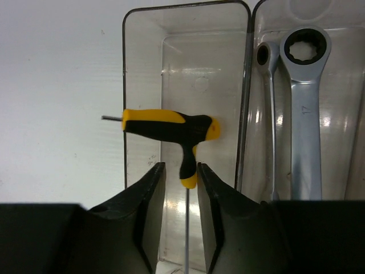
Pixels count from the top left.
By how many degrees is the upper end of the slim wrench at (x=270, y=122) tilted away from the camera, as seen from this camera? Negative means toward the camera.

-11

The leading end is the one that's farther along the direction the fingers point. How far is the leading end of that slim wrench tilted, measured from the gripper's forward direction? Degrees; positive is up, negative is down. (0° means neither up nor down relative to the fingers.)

53

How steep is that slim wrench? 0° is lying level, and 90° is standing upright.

4°

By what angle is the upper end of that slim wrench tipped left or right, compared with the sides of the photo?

2° left

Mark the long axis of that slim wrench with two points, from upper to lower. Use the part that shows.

(x=267, y=42) and (x=272, y=199)

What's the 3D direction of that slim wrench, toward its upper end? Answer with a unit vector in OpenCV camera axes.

[-0.11, -0.97, -0.20]

